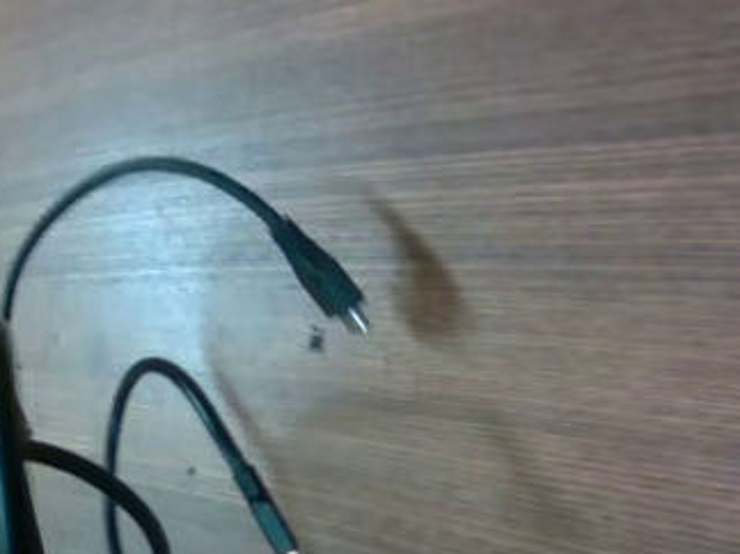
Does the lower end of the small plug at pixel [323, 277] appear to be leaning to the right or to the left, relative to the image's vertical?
Right.
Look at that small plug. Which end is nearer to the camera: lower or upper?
Lower.
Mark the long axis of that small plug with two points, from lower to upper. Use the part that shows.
[368, 332] and [279, 223]
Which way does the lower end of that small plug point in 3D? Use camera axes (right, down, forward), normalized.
[0.60, 0.74, -0.30]
